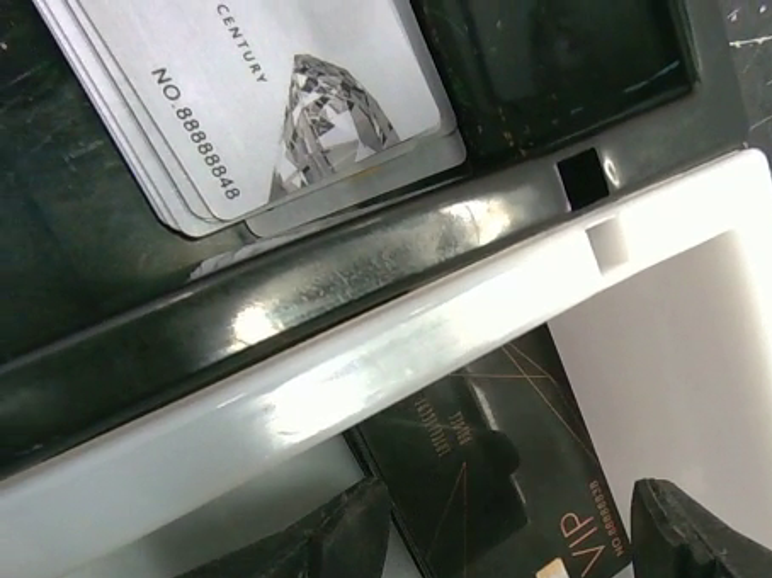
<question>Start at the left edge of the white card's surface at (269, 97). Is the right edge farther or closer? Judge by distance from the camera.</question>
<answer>Farther.</answer>
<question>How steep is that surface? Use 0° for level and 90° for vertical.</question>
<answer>2 degrees.</answer>
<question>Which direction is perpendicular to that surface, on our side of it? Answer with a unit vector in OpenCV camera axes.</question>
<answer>x=0.30, y=-0.05, z=-0.95</answer>
